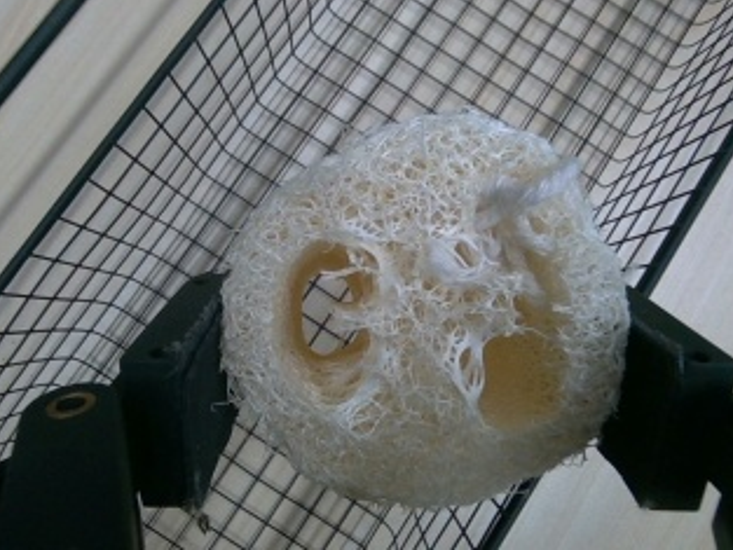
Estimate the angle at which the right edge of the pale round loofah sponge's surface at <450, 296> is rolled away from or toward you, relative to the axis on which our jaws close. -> 0°
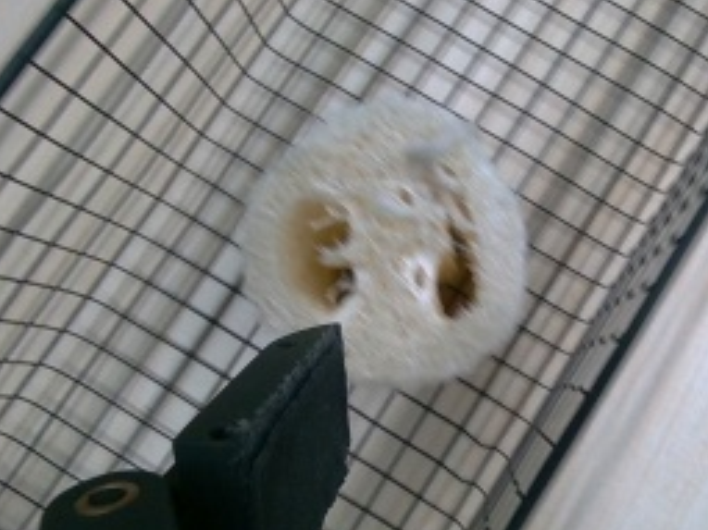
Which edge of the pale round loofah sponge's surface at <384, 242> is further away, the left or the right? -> left
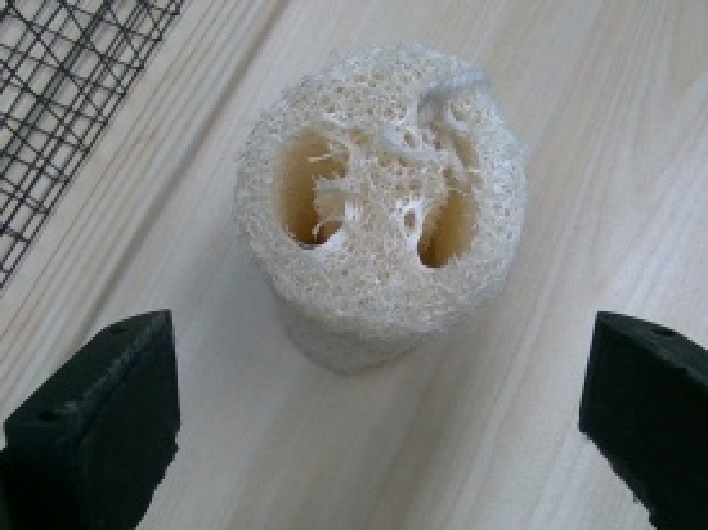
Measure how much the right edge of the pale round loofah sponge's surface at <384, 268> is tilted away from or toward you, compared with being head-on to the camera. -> toward by 3°
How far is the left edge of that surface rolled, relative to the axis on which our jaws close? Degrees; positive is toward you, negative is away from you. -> -8
